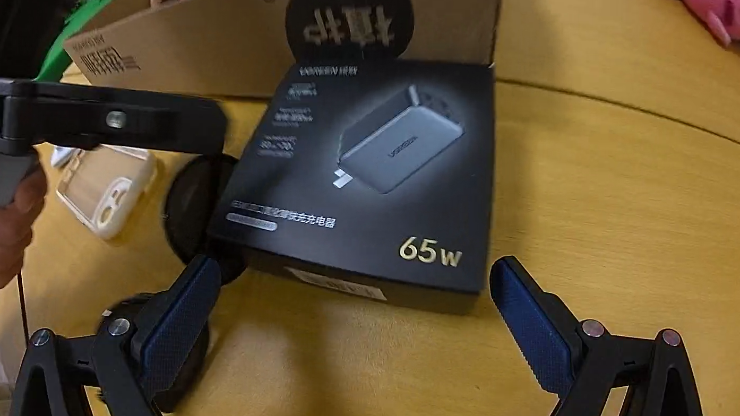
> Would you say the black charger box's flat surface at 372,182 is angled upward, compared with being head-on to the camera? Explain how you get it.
Normal (right, down, forward): (-0.16, -0.41, -0.90)
Result: yep
